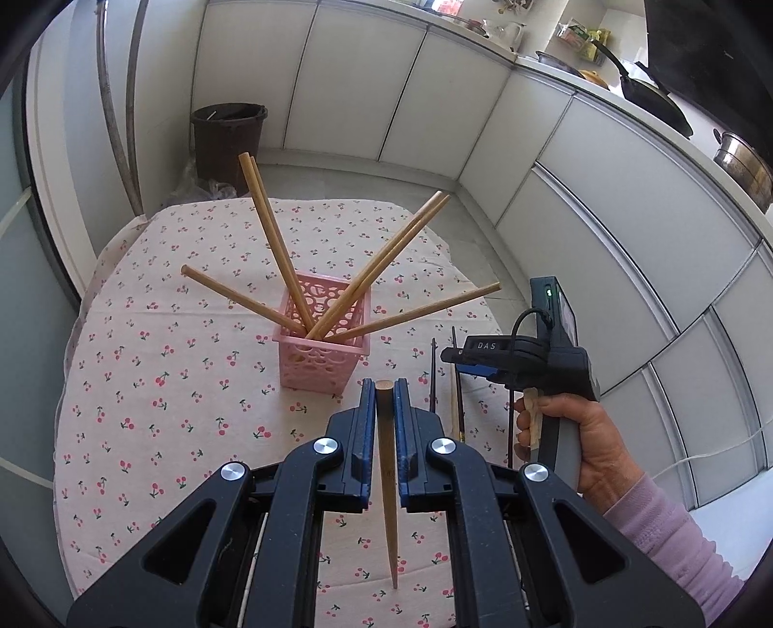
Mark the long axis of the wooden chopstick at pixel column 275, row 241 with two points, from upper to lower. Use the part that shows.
column 244, row 152 and column 312, row 329
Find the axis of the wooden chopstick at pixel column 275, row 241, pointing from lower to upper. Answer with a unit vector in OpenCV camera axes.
[-0.23, -0.81, -0.53]
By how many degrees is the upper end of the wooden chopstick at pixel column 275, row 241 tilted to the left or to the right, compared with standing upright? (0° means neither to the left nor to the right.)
left by 27°
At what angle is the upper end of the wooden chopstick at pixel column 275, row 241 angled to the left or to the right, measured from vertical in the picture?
left by 21°
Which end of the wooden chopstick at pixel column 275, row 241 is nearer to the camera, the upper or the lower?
upper
